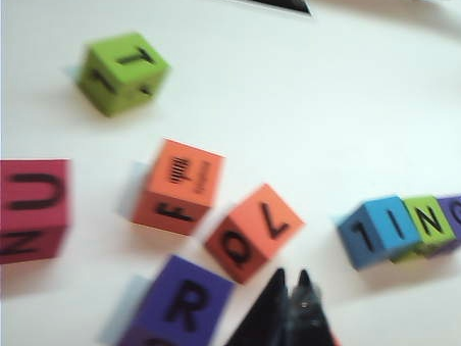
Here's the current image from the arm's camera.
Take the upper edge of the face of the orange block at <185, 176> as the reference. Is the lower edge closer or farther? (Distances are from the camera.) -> Closer.
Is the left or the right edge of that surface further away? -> Right.
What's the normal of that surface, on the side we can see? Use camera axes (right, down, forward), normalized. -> [0.35, -0.51, -0.78]
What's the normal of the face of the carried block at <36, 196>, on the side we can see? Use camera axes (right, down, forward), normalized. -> [0.36, -0.51, -0.78]
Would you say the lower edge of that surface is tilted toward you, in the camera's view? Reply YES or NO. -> YES
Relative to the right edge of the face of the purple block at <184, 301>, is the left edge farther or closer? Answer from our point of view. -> Closer.
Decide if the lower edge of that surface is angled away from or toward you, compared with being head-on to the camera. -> Toward.
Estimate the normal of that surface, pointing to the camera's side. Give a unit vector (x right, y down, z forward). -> [0.35, -0.52, -0.78]
